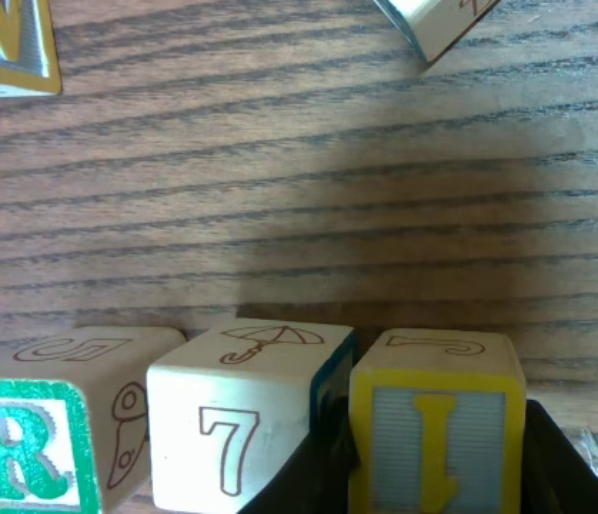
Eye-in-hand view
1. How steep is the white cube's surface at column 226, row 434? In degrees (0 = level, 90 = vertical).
0°
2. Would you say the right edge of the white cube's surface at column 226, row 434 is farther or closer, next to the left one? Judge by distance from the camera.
Closer
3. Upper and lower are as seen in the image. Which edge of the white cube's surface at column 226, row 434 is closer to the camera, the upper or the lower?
Upper
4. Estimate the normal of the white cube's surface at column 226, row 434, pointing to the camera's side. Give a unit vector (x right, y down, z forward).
x=-0.38, y=0.16, z=-0.91
